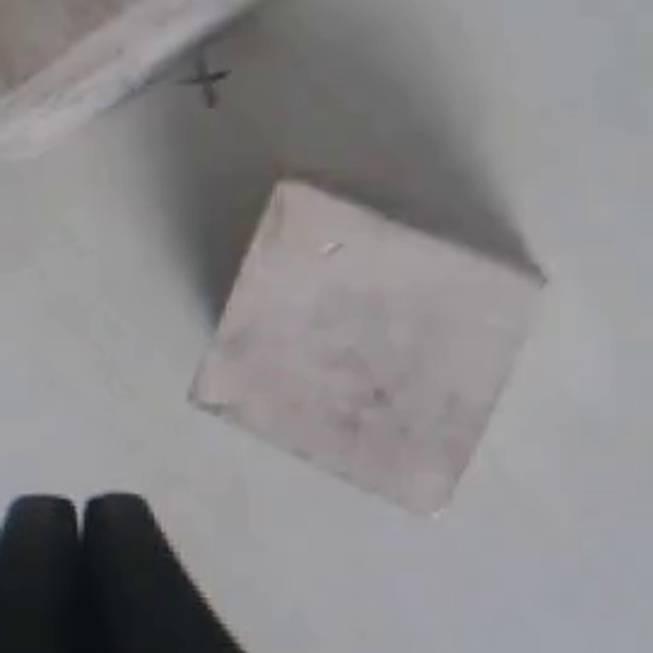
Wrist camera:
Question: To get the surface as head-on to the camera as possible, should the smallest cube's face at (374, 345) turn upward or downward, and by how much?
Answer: Turn it upward by 9 degrees

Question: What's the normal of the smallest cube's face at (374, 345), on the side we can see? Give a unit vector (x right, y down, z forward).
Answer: [-0.05, 0.14, -0.99]

